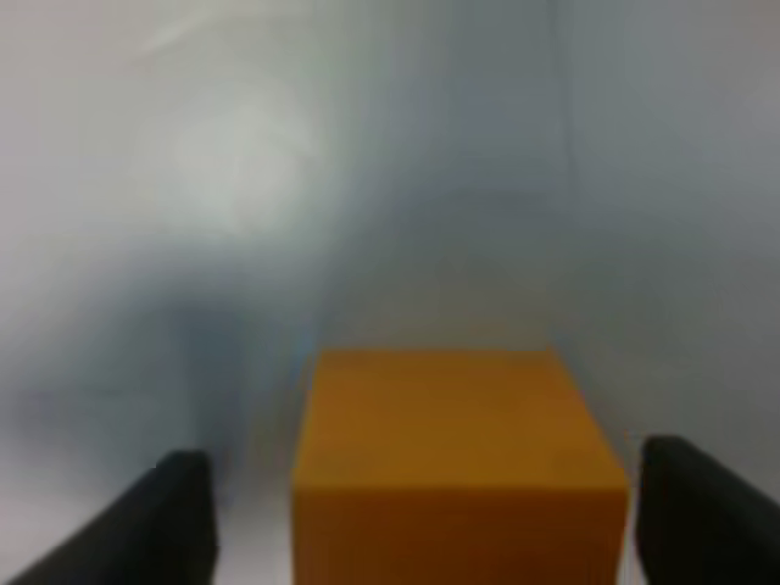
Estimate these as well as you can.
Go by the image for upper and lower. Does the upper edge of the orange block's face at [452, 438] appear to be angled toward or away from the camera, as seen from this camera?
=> Away from the camera.
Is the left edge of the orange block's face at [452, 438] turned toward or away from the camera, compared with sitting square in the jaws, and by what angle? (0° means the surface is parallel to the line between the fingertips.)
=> Toward the camera by 1 deg.
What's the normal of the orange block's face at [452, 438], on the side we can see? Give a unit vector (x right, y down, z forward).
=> (0.01, -0.93, -0.37)
